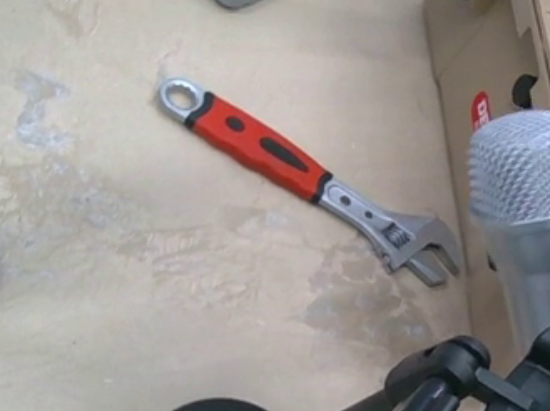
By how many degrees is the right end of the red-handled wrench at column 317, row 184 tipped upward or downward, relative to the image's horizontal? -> Down by 32 degrees
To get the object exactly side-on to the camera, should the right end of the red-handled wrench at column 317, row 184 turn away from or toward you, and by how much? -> Turn it toward me by 6 degrees
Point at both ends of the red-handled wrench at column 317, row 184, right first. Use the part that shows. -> column 458, row 272 and column 161, row 85
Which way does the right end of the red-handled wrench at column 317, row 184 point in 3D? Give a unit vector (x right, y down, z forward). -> [0.85, 0.52, 0.06]
